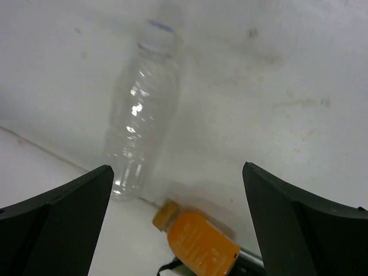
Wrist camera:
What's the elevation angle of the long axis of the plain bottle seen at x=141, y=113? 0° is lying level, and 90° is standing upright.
0°
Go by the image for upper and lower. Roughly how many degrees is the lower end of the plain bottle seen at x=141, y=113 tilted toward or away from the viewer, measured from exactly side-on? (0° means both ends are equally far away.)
31° away
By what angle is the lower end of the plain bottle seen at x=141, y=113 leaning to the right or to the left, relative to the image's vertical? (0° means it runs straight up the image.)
13° left
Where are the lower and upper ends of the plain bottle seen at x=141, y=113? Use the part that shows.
x=122, y=199 and x=162, y=23
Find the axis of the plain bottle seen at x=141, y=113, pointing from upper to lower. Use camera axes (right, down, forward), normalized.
x=-0.29, y=0.82, z=0.50
